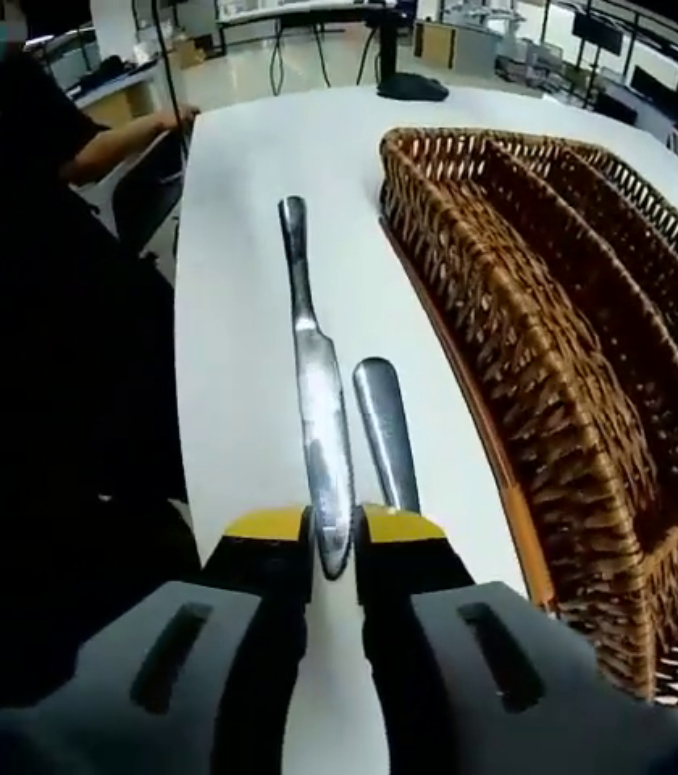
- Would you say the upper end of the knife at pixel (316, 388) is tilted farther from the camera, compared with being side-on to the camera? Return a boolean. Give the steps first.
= Ends: upper (288, 197); lower (347, 577)
Axis, lower to upper (right, down, forward): (-0.17, -0.88, 0.44)
Result: true
